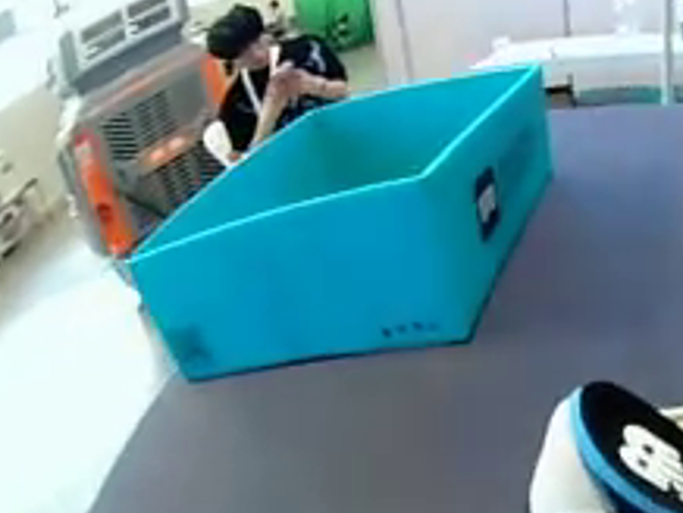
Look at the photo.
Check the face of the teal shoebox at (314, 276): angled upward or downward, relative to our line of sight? down
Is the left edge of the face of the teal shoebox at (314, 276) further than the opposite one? yes
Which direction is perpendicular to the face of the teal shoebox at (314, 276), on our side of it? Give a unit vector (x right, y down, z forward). [-0.37, 0.51, -0.78]
